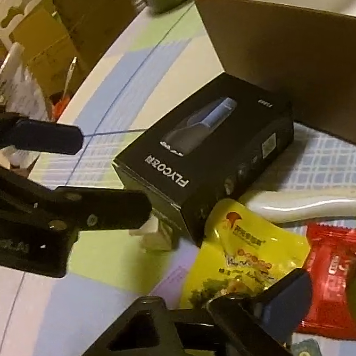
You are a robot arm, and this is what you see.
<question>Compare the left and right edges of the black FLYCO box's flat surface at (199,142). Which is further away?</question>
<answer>The left edge.</answer>
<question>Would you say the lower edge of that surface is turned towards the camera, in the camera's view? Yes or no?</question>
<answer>Yes.</answer>
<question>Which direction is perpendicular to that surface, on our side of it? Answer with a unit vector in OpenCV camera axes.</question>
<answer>x=-0.24, y=-0.66, z=-0.71</answer>
